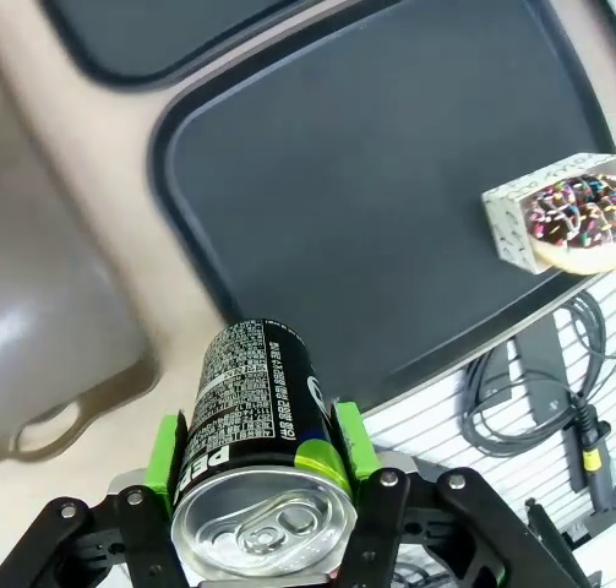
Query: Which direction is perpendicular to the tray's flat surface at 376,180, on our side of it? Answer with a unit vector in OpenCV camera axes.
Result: [0.06, 0.27, -0.96]
